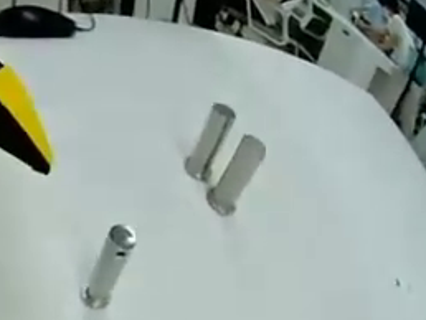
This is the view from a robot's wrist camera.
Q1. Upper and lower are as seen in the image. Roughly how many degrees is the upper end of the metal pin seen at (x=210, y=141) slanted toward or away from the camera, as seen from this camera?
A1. toward by 31 degrees

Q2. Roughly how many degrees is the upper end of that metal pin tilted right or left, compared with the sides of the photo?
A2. right by 26 degrees

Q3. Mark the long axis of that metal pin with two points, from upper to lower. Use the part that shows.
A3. (x=226, y=106) and (x=192, y=176)

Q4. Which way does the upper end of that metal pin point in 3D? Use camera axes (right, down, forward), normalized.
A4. [0.44, -0.71, -0.55]

